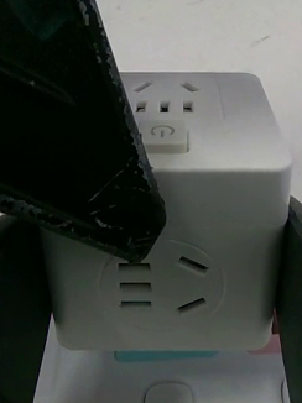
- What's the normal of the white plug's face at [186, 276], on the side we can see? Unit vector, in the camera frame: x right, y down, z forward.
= x=-0.05, y=0.55, z=-0.84
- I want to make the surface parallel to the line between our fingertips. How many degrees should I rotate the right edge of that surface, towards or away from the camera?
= turn it towards the camera by 1°
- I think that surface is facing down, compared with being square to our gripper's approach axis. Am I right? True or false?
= false
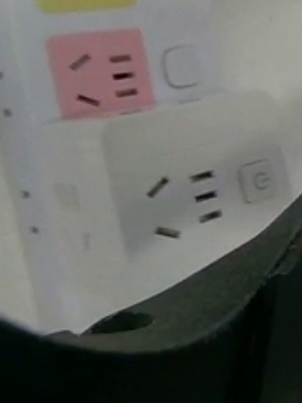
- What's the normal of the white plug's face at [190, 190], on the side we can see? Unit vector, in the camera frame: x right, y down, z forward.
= x=0.41, y=0.05, z=-0.91
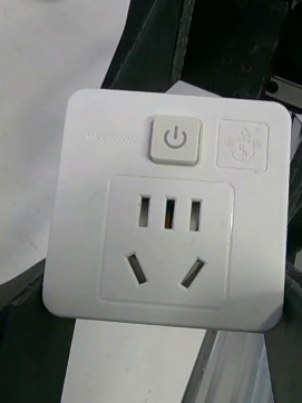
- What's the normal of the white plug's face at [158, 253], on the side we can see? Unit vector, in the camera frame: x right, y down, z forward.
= x=-0.08, y=-0.16, z=-0.98
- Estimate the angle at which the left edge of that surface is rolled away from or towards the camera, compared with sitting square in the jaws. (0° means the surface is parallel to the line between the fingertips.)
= towards the camera by 1°
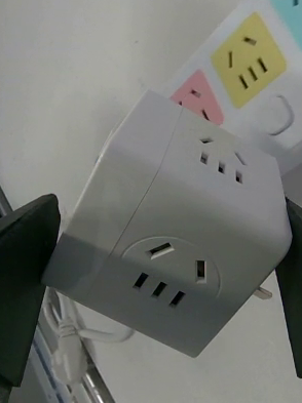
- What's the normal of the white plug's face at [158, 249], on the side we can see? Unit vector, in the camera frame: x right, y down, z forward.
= x=-0.14, y=0.48, z=-0.87
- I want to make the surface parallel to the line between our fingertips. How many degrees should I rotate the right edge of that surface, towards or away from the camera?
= turn it away from the camera by 4°
